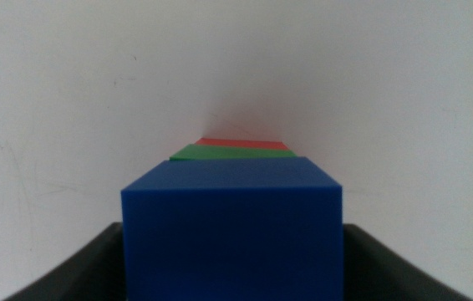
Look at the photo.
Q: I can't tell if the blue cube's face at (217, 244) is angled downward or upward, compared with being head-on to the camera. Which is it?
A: downward
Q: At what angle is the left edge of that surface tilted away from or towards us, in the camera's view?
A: 1 degree towards us
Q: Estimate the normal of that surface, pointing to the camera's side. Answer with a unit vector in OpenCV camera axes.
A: x=0.08, y=0.07, z=-0.99
